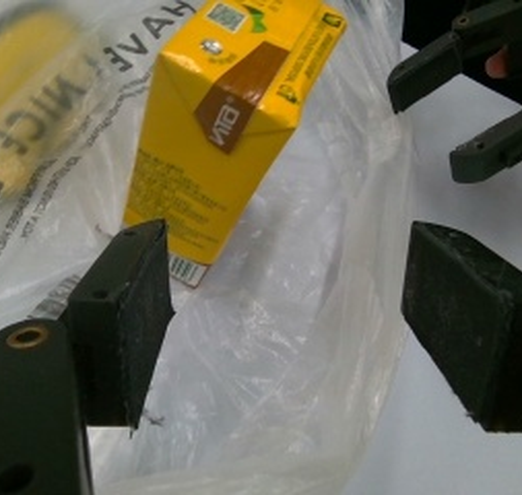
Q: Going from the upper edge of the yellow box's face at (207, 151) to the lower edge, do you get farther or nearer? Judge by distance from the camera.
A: farther
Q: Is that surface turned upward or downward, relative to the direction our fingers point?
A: downward
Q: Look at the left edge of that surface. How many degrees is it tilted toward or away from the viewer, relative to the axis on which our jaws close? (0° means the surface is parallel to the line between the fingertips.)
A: away from the viewer by 20°
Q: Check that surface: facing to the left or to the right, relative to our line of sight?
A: to the left
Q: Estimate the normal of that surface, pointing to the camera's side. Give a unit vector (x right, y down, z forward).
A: [-0.32, 0.73, -0.61]
